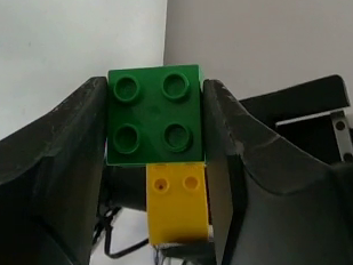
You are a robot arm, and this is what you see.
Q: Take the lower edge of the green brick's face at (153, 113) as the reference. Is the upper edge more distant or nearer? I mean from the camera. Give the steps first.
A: Normal (right, down, forward): (-0.09, -0.11, -0.99)
Result: More distant.
